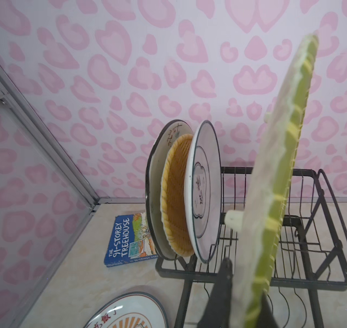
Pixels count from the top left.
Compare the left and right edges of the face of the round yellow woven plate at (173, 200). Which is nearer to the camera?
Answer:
Left
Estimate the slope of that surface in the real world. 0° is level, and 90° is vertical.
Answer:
83 deg
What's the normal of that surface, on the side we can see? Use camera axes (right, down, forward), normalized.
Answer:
[0.86, -0.05, -0.50]
